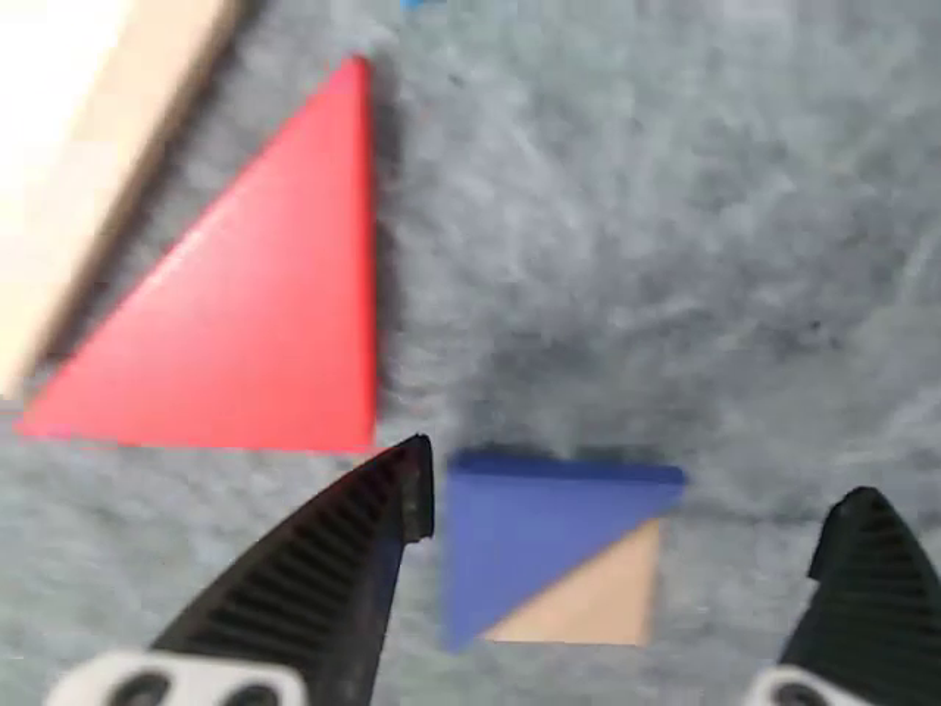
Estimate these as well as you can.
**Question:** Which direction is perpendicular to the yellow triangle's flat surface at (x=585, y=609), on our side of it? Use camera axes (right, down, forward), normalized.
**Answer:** (-0.04, 0.45, -0.89)

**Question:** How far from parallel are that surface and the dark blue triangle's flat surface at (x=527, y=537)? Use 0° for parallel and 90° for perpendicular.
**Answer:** 1°.

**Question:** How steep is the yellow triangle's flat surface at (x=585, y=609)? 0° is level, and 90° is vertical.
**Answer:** 1°.

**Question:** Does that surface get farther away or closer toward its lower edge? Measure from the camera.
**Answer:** Farther away.

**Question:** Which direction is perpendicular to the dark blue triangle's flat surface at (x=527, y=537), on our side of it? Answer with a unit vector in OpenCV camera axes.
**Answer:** (-0.02, 0.45, -0.89)

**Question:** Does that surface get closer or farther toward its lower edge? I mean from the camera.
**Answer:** Farther.

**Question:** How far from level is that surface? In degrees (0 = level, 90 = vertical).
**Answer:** 2°.

